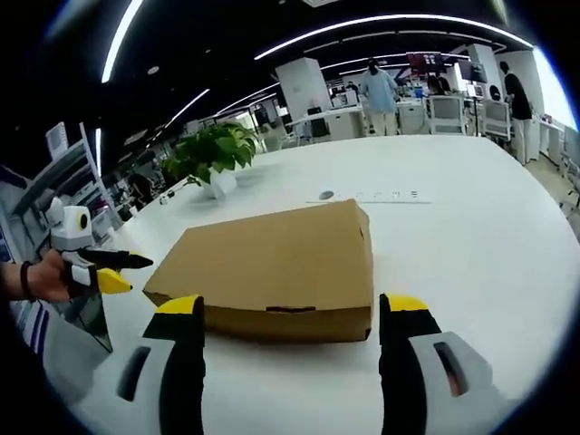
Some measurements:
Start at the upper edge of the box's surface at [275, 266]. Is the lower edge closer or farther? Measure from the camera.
closer
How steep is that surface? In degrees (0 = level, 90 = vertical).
0°
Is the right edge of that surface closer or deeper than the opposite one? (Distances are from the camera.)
closer
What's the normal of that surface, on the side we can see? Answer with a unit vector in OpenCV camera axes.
[-0.30, -0.81, -0.50]
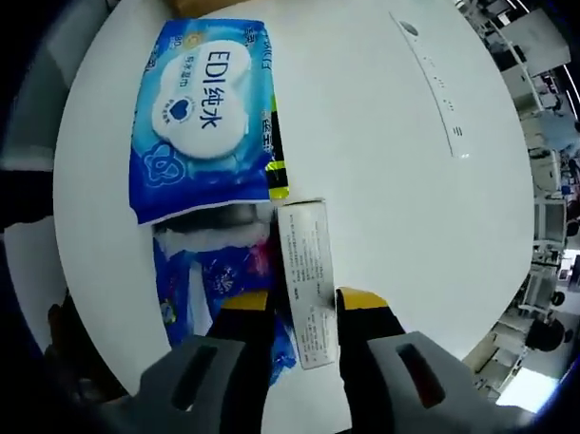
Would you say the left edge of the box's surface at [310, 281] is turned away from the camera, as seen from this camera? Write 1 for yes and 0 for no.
0
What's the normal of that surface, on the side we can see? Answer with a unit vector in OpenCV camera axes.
[0.17, 0.04, -0.98]
